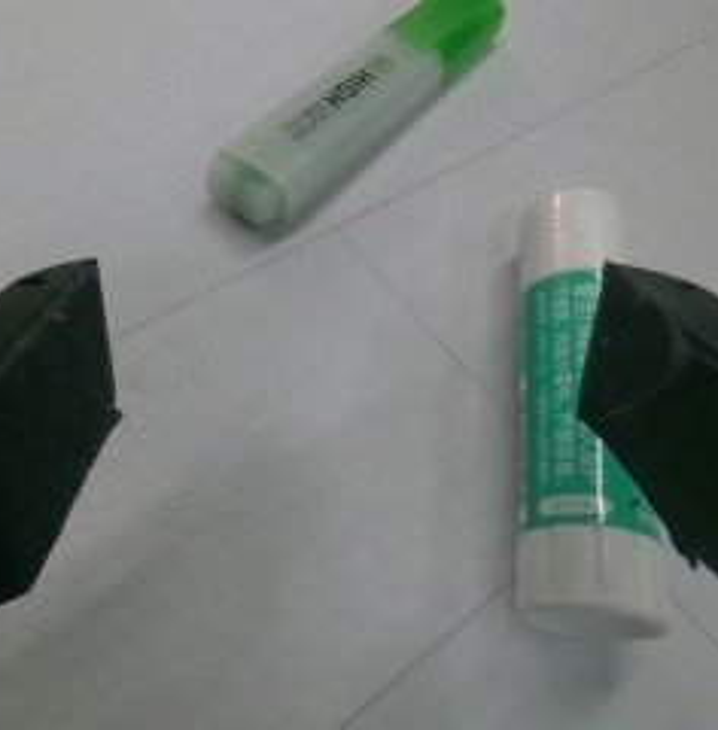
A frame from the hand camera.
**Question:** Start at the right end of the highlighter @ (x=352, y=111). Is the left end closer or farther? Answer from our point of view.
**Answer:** closer

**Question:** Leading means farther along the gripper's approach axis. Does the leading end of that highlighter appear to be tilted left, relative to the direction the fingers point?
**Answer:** nope

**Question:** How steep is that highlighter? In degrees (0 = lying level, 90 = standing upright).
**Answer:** 2°

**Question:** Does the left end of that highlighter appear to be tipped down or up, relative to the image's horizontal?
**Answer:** down

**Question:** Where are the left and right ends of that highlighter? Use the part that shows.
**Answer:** (x=219, y=205) and (x=503, y=6)

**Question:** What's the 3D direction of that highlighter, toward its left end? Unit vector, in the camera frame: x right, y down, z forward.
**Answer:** [-0.62, 0.61, -0.50]

